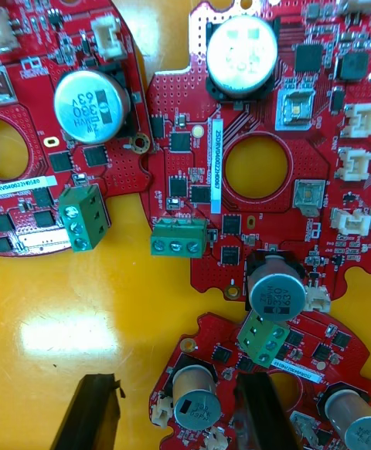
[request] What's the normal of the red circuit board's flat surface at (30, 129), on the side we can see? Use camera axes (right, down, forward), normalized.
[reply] (0.05, 0.45, -0.89)
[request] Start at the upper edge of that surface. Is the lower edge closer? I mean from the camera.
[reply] no
